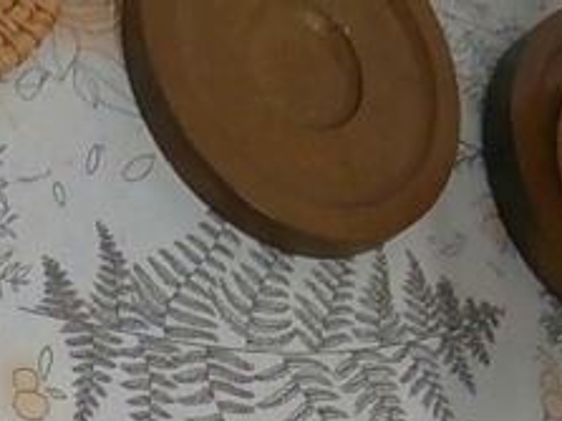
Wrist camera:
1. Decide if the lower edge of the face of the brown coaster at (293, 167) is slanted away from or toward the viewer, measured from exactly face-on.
toward the viewer
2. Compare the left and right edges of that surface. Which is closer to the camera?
the left edge
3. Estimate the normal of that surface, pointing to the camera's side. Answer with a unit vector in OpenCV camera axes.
x=0.54, y=-0.45, z=-0.71
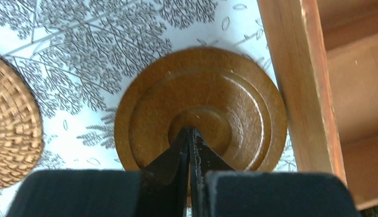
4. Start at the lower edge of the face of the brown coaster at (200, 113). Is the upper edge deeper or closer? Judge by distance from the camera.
closer
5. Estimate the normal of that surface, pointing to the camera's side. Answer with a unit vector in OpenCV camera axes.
x=-0.02, y=0.29, z=-0.96
